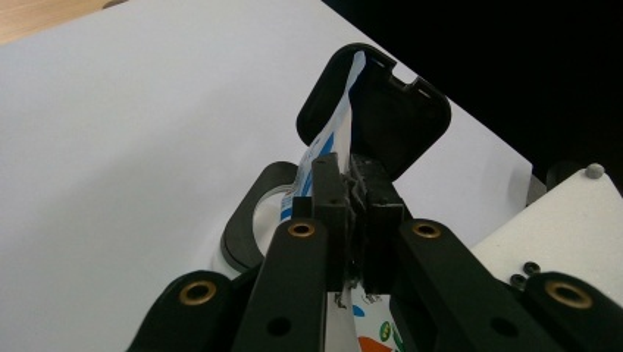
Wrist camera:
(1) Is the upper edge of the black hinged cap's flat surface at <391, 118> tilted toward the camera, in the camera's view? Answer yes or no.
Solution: yes
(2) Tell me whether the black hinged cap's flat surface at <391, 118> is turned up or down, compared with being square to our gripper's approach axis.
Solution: down
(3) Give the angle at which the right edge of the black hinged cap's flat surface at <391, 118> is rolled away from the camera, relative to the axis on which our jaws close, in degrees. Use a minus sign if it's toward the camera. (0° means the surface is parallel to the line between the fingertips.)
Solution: -18
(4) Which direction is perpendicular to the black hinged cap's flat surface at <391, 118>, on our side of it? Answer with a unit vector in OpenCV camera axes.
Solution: x=-0.32, y=0.46, z=-0.83
